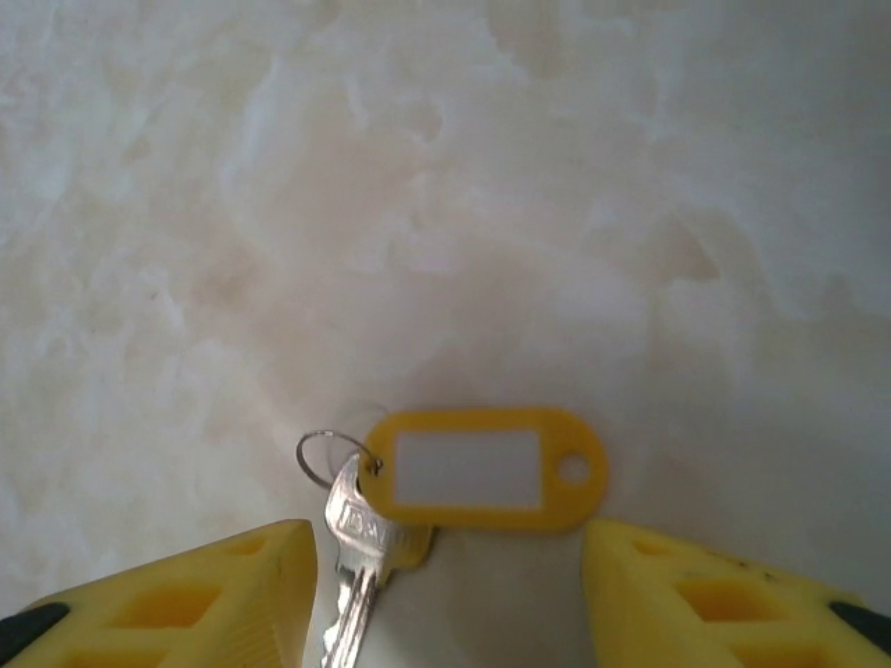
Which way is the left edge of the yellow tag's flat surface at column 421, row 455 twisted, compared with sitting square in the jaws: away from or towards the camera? away
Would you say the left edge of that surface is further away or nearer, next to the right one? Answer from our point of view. further away
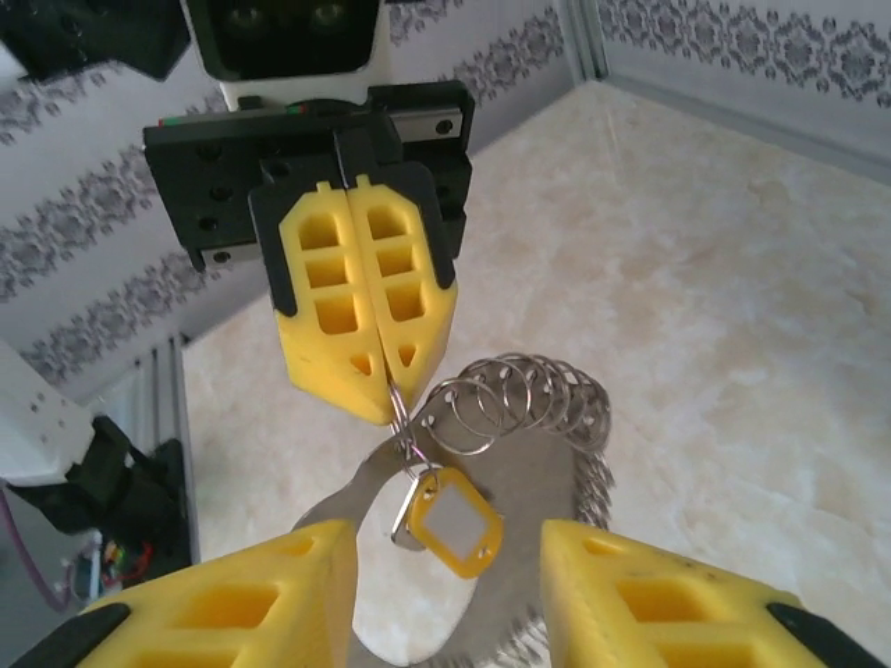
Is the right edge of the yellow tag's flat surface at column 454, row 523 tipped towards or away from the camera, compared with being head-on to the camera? away
